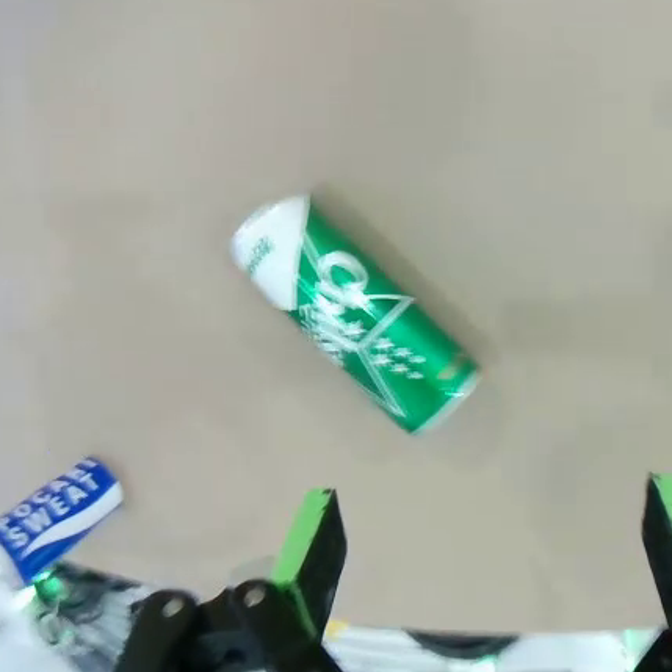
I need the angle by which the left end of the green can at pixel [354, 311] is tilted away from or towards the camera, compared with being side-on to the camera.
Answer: 2 degrees away.
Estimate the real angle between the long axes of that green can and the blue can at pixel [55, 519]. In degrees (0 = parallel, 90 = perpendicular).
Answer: 87 degrees.
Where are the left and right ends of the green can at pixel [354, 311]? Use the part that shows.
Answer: [253, 213] and [456, 407]
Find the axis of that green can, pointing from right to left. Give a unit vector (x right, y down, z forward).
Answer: (-0.73, -0.69, 0.03)
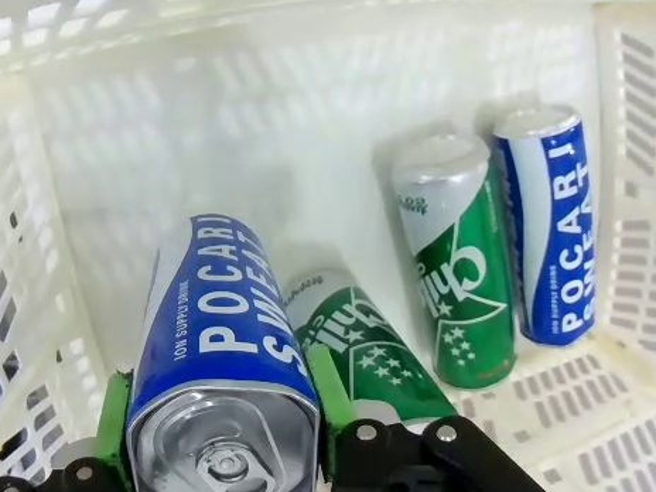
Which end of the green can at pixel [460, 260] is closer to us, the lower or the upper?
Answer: Upper.
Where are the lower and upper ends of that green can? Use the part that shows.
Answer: [478, 388] and [431, 135]
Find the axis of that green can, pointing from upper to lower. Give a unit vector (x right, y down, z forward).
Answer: (0.28, 0.89, 0.37)
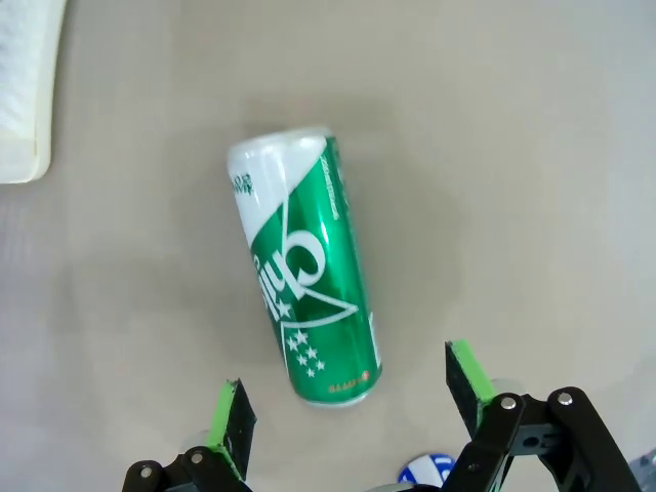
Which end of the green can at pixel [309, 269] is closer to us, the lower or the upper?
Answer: Upper.
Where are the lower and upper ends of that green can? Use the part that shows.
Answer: [344, 405] and [276, 132]
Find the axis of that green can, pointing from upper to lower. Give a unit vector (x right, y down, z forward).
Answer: (0.21, 0.94, 0.26)
